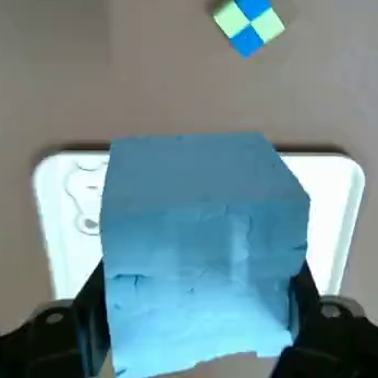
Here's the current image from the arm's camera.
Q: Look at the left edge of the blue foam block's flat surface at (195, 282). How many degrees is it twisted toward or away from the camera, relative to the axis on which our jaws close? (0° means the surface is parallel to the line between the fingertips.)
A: 10° toward
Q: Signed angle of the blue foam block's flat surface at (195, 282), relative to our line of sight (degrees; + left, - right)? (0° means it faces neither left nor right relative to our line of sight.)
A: -7
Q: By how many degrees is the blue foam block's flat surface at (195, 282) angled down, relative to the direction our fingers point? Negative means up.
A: 7
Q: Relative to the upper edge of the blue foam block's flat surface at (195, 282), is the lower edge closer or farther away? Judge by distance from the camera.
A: Farther away
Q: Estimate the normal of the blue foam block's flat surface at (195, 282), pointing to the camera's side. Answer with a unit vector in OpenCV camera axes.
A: [0.08, 0.39, -0.92]
